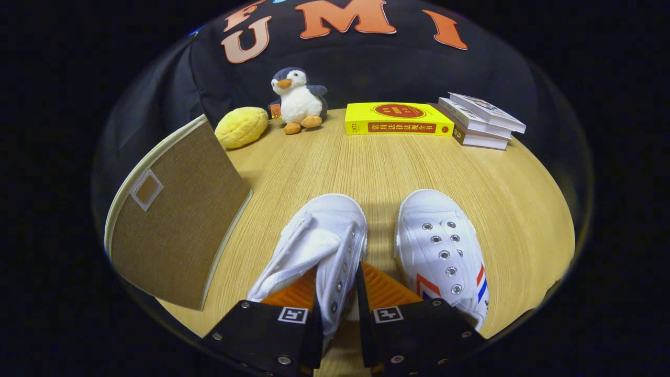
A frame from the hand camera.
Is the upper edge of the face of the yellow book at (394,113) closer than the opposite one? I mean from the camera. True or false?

False.

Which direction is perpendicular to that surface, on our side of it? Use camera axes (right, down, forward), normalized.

[-0.16, -0.66, -0.74]

